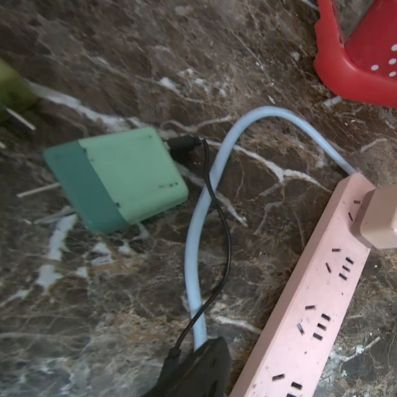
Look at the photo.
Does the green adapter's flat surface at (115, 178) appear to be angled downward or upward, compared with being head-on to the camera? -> Up.
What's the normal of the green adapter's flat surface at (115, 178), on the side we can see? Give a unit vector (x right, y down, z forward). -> x=0.02, y=-0.21, z=-0.98
